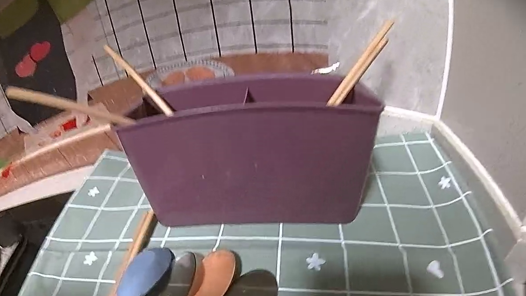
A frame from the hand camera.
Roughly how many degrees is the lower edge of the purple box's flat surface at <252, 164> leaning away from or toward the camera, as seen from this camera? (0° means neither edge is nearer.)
away by 33°
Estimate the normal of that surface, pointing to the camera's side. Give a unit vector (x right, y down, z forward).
[-0.03, 0.49, -0.87]
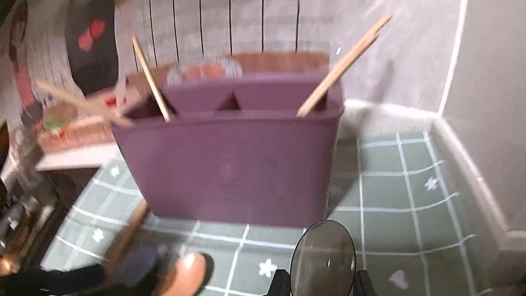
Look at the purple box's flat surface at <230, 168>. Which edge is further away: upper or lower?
lower
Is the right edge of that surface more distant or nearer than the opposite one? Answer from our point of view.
nearer
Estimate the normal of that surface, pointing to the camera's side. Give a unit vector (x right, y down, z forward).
[-0.21, 0.54, -0.81]
